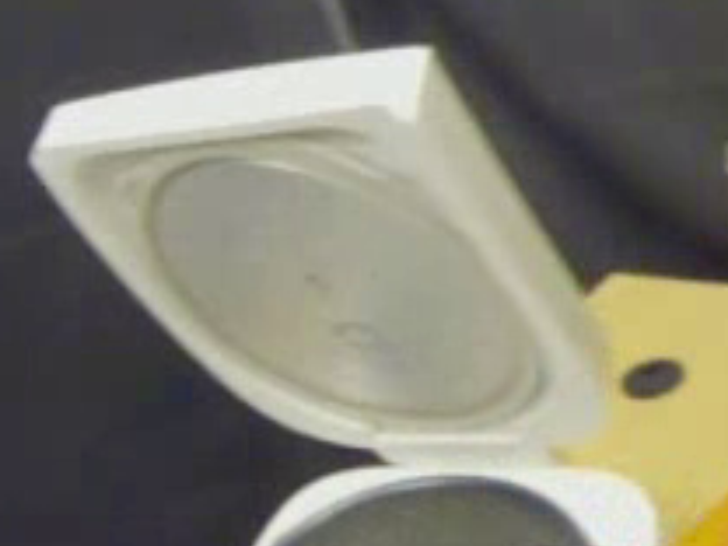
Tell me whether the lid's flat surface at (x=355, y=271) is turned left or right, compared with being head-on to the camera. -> Left
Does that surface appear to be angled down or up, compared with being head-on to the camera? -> Down
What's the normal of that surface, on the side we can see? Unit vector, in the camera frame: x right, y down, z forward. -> x=-0.36, y=0.70, z=-0.62
